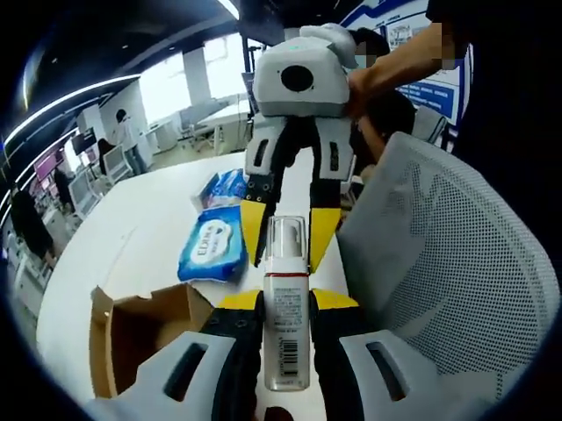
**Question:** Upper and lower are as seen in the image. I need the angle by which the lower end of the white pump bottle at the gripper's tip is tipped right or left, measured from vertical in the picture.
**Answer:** 1° right

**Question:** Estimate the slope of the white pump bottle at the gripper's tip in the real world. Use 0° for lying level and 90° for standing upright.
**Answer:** 18°

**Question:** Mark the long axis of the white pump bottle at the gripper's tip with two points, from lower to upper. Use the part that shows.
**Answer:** [288, 391] and [285, 216]

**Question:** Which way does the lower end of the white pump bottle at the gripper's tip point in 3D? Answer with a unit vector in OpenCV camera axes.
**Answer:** (-0.01, 0.84, -0.54)

